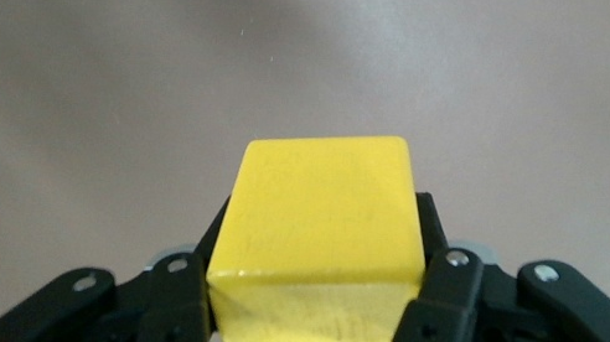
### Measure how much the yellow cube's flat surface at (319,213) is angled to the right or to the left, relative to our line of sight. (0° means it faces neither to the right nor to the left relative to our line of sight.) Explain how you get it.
Normal (right, down, forward): (-0.10, -0.79, -0.60)
Result: Left by 7 degrees.

